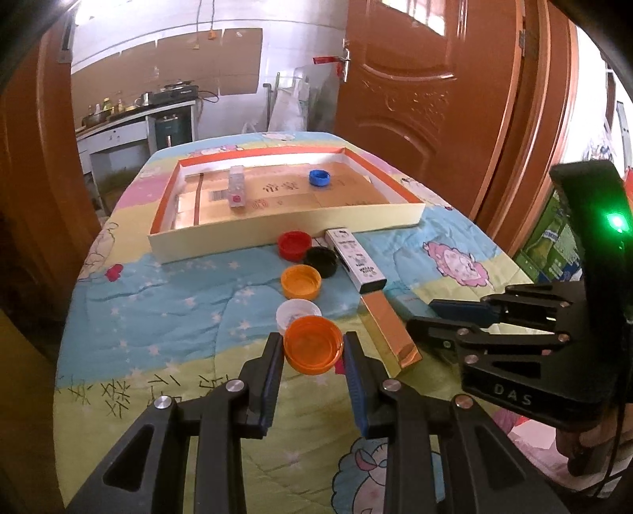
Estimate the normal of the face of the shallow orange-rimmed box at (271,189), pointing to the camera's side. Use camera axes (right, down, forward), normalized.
x=0.10, y=-0.74, z=-0.66

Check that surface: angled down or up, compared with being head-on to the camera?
up

